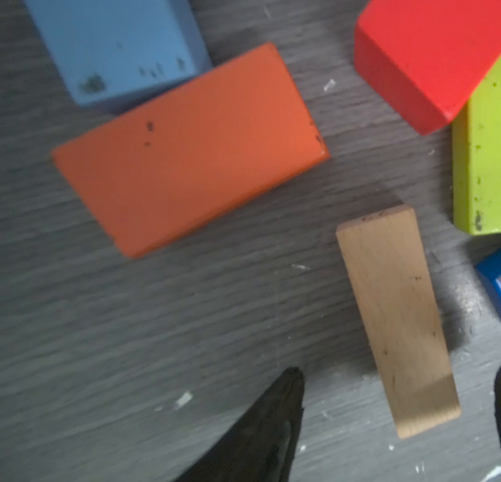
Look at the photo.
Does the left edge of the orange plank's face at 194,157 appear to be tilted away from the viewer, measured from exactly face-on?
yes
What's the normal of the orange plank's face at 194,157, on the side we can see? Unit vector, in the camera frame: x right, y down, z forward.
x=-0.32, y=0.24, z=-0.92
